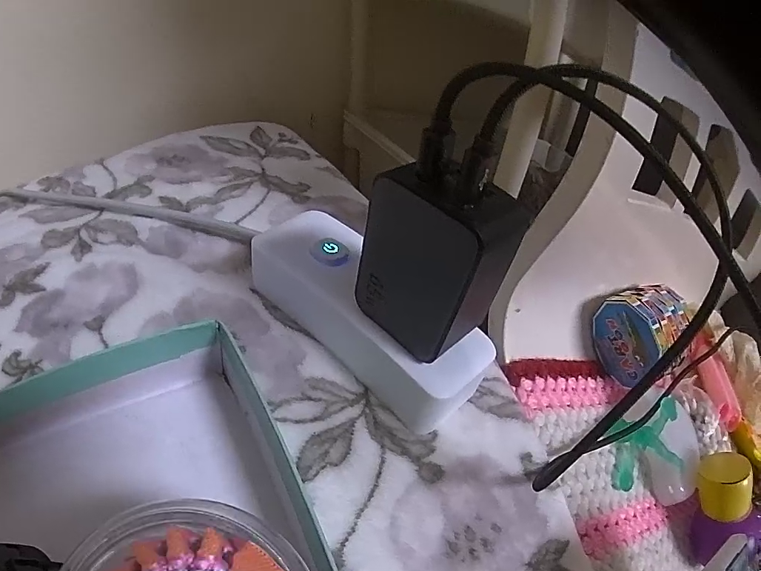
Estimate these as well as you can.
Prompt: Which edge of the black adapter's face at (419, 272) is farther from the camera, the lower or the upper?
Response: Lower

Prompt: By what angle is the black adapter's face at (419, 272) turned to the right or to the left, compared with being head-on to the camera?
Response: 39 degrees left

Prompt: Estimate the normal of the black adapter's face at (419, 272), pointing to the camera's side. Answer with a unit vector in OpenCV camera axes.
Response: (-0.62, 0.44, -0.65)

